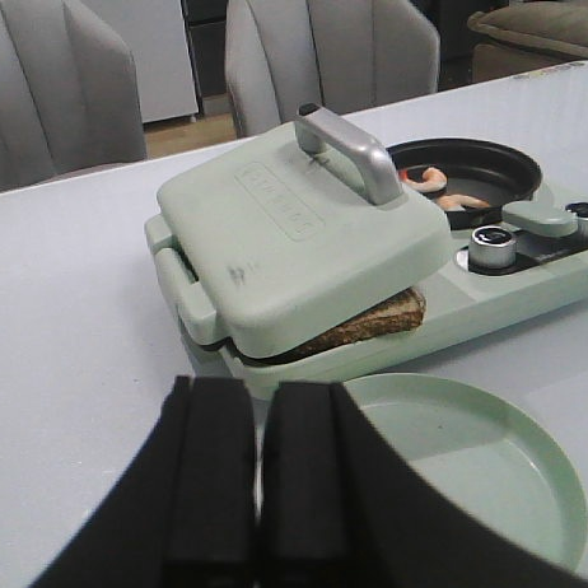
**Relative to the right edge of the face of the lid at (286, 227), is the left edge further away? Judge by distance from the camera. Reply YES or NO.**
YES

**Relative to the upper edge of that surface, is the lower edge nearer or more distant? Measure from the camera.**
nearer

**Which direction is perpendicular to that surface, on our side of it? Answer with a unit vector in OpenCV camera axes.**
(-0.29, -0.73, -0.62)

